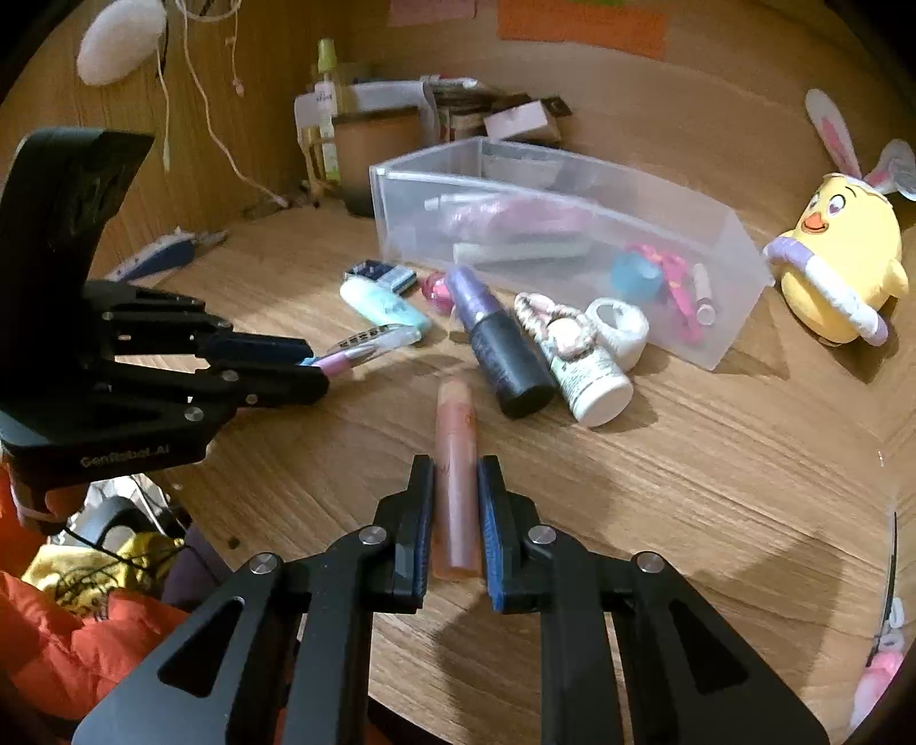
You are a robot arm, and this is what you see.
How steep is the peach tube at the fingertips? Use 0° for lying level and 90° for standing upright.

8°

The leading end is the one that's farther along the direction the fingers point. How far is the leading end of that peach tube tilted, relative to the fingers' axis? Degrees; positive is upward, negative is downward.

24

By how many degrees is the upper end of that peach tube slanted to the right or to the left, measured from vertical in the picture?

0°

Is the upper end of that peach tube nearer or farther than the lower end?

farther

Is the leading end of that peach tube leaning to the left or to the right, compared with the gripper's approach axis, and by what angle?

1° right

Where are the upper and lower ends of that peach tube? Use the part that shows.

456,377 and 455,579

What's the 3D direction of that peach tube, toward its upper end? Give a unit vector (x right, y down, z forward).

(0.00, -0.61, 0.79)

